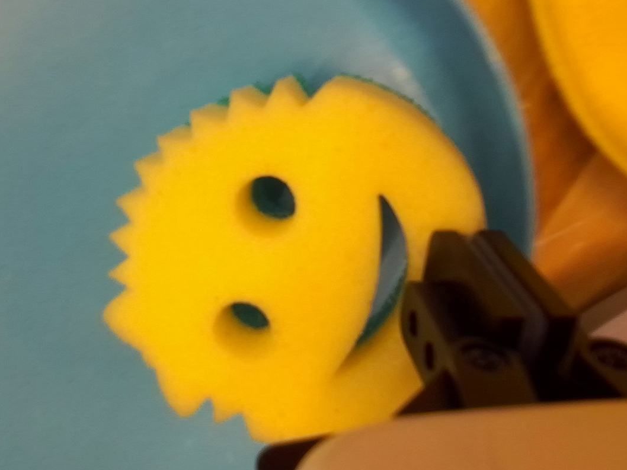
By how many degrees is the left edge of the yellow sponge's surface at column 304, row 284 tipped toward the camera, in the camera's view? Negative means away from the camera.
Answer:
0
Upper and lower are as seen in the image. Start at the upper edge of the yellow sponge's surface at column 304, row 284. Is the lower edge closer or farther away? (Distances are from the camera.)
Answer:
Farther away
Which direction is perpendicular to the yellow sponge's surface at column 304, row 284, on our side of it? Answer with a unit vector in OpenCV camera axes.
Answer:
x=0.02, y=0.20, z=-0.98
